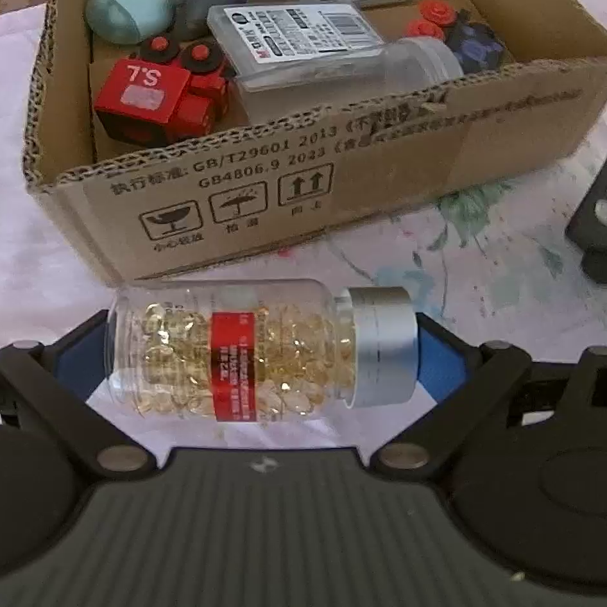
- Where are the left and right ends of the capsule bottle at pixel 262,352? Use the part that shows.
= 105,354 and 417,340
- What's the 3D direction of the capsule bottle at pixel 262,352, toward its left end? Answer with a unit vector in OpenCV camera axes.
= [-0.98, 0.04, -0.18]
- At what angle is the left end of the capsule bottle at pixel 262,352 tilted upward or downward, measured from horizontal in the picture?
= down by 2 degrees
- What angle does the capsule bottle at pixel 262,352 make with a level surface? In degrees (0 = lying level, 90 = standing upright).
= 5 degrees
